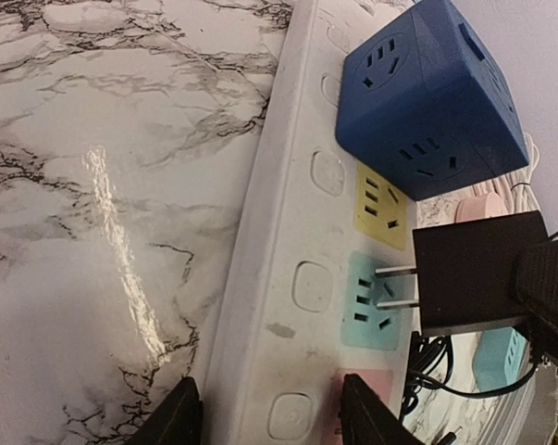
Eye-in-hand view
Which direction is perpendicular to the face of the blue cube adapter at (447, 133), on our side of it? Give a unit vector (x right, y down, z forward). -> (-0.28, 0.86, -0.43)
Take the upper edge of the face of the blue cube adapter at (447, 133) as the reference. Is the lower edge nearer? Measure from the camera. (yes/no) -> no
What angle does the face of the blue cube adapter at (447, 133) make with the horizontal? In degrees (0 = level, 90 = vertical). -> 90°
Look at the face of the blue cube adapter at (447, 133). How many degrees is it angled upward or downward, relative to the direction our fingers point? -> down by 41°
